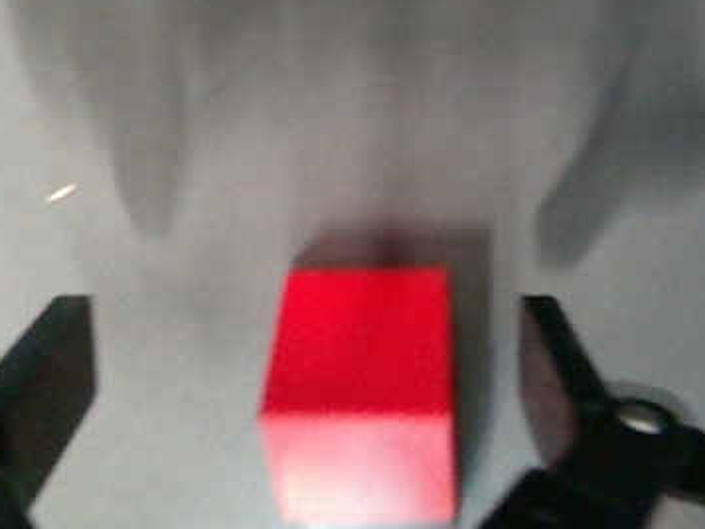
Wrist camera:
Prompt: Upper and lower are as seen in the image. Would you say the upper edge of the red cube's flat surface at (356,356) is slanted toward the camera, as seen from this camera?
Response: No

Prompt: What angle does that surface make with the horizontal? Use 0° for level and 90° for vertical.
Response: 89°

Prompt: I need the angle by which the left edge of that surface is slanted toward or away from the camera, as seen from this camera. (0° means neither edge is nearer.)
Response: Away by 7°

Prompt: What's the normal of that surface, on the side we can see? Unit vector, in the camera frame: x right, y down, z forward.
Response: (-0.10, -0.71, -0.70)

